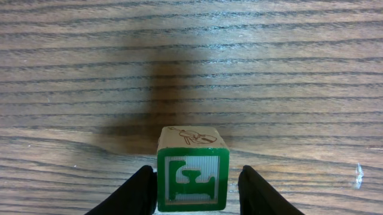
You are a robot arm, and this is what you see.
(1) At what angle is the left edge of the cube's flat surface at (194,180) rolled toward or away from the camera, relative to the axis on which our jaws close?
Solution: Toward by 5 deg.
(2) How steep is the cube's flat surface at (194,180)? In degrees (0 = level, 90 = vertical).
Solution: 5 deg.
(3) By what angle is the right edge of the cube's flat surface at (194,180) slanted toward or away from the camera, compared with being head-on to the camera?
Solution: Away by 7 deg.
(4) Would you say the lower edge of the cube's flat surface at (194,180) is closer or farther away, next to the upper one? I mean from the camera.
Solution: Farther away.
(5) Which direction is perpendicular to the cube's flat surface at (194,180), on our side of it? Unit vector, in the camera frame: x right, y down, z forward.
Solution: (0.09, 0.11, -0.99)
